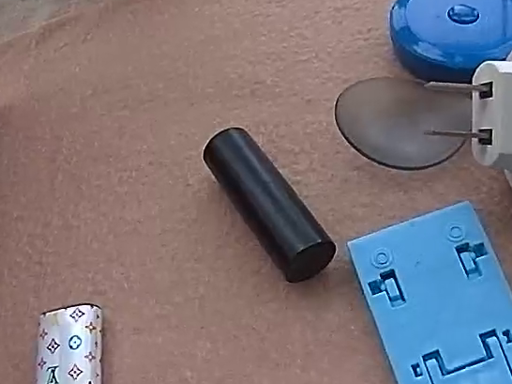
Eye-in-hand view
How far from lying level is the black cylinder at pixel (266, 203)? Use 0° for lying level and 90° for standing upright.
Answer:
1 degree
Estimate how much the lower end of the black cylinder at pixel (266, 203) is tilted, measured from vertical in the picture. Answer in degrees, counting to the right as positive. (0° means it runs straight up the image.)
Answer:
35
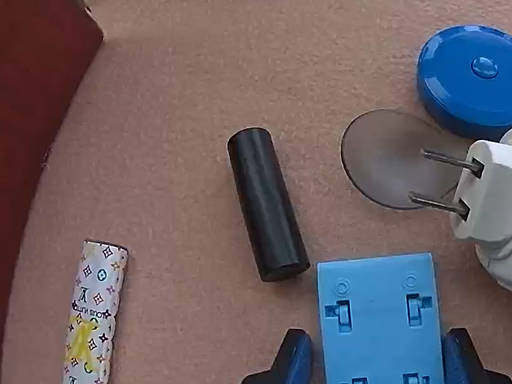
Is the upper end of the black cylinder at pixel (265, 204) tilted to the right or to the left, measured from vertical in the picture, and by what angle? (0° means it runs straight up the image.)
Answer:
15 degrees left
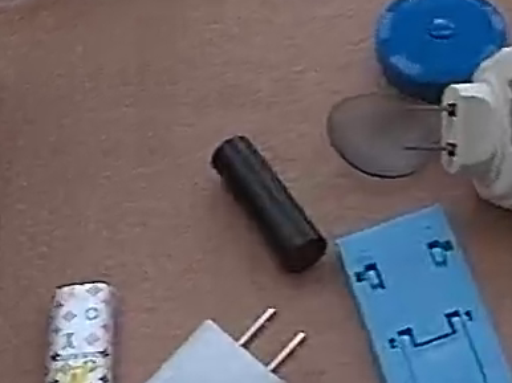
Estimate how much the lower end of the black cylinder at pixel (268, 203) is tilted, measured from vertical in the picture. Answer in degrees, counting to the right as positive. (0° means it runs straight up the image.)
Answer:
36
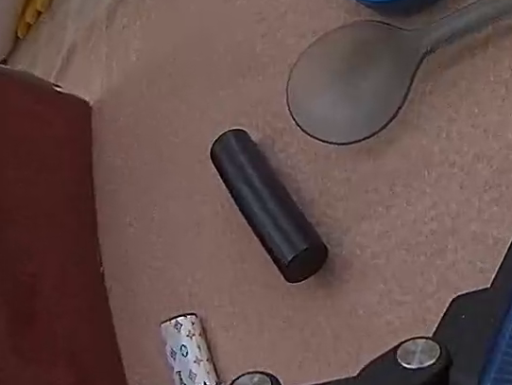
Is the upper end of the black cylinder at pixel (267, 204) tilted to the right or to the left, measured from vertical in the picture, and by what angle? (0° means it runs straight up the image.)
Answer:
31 degrees left
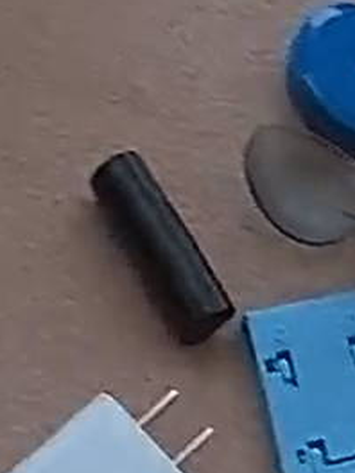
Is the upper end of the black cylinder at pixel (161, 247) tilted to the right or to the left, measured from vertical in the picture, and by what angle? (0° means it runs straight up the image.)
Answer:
31 degrees left
